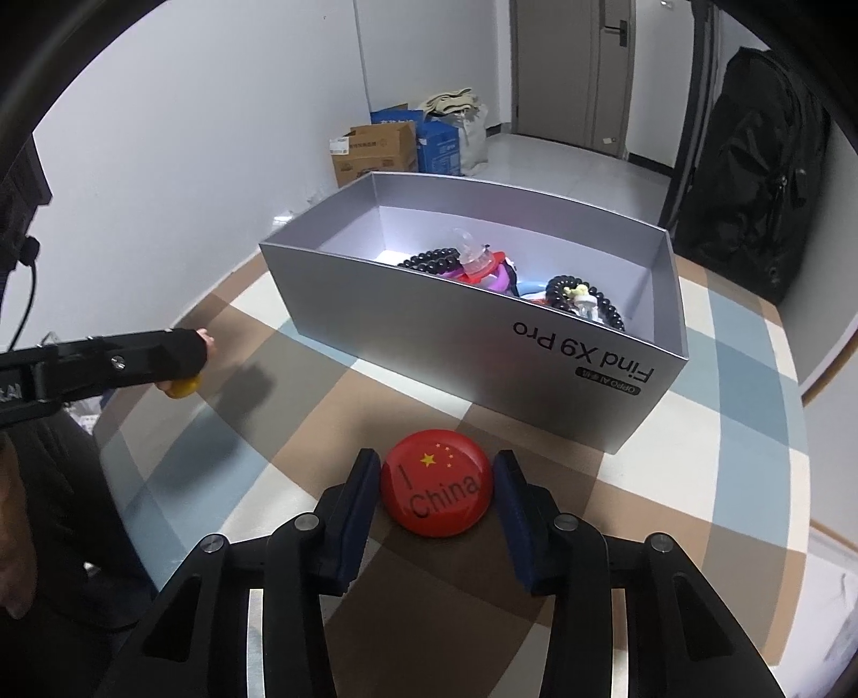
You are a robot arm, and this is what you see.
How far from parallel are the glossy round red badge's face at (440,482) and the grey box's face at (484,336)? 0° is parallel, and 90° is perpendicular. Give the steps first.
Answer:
Normal (right, down, forward): (-0.05, -0.64, -0.77)
Other normal: (-0.47, 0.67, -0.57)
Result: 88°
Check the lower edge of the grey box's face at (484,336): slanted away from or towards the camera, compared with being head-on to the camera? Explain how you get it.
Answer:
Normal (right, down, forward): (-0.47, 0.67, -0.57)
Result: Away from the camera
